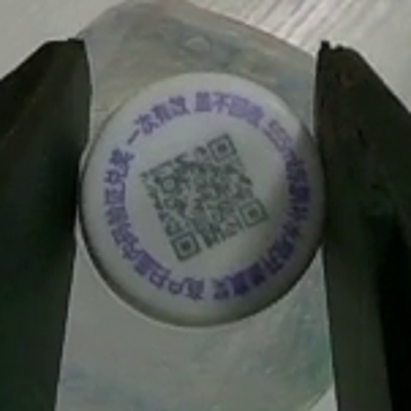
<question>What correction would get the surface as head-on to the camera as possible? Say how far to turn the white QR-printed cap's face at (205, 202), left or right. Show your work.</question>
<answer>Normal (right, down, forward): (0.07, -0.13, -0.99)
Result: turn it left by 4°</answer>
